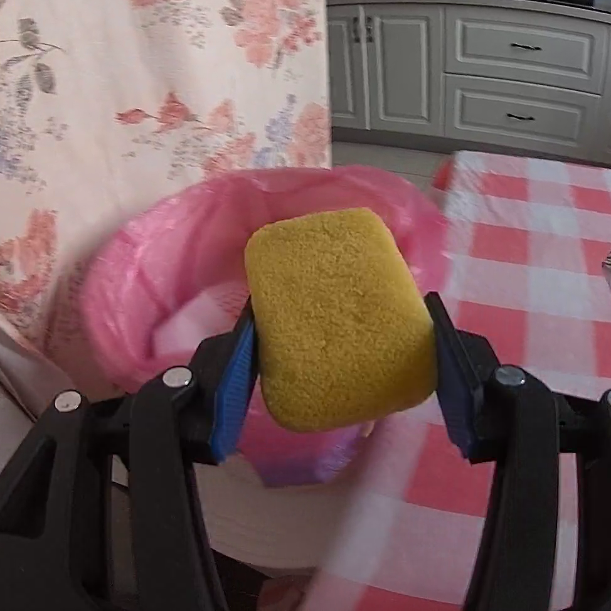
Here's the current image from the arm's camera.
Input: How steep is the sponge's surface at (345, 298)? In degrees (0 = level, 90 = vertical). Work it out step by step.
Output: Normal (right, down, forward): x=-0.13, y=-0.48, z=-0.87
Up: x=-0.17, y=-0.69, z=-0.71
Result: 15°.
